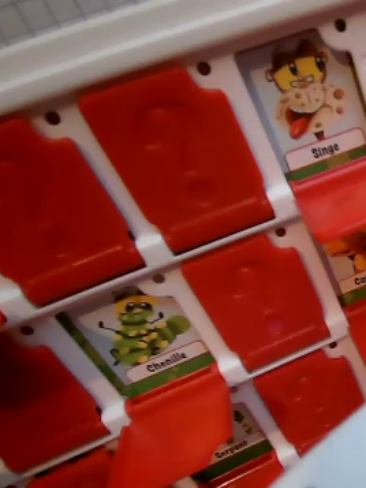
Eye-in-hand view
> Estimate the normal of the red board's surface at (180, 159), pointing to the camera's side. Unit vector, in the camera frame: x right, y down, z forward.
(-0.03, 0.32, -0.95)
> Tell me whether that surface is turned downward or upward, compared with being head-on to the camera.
Down.
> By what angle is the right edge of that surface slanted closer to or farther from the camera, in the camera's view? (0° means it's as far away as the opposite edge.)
2 degrees closer.
